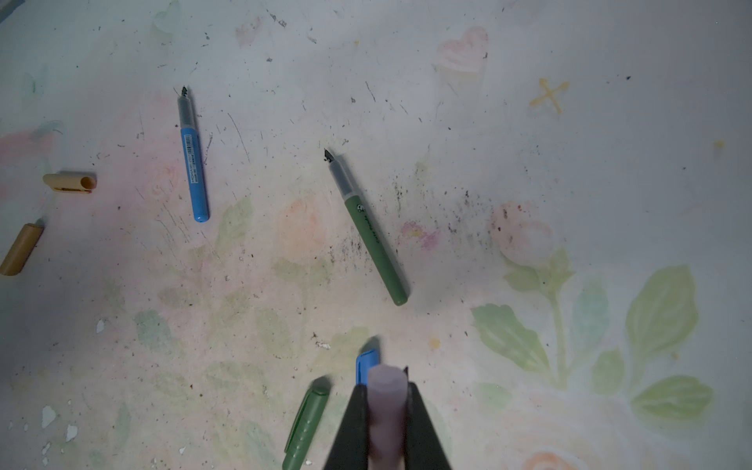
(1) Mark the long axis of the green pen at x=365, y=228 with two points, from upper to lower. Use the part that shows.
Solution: x=326, y=148 and x=402, y=304
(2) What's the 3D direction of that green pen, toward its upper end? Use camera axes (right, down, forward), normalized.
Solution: (-0.45, -0.86, 0.24)
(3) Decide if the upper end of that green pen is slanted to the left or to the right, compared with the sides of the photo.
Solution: To the left.
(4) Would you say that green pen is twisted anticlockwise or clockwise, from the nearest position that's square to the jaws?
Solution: Anticlockwise.
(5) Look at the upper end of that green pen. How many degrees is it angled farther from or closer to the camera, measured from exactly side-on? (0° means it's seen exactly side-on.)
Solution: Farther from the camera by 17 degrees.
